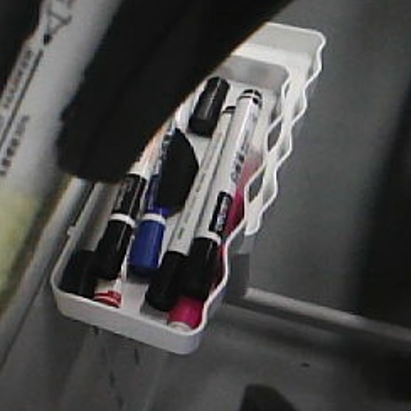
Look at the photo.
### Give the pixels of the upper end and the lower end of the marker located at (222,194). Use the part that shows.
(253,89) and (191,296)

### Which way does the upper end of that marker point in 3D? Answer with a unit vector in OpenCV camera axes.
x=0.24, y=-0.76, z=0.60

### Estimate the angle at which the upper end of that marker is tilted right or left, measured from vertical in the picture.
17° right.

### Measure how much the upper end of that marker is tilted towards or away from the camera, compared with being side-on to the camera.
39° away.

